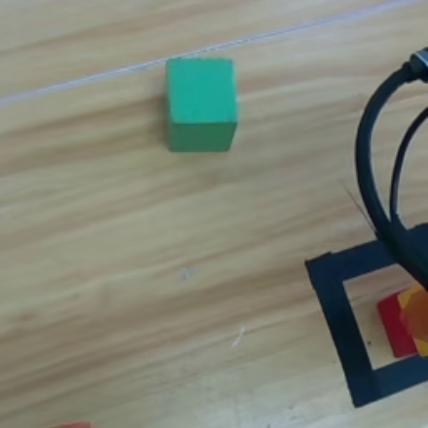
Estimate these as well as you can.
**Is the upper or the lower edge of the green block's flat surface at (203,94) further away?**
Upper.

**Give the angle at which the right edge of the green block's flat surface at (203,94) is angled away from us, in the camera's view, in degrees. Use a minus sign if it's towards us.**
5

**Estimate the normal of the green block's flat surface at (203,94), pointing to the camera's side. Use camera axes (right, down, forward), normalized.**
[0.09, -0.32, -0.94]

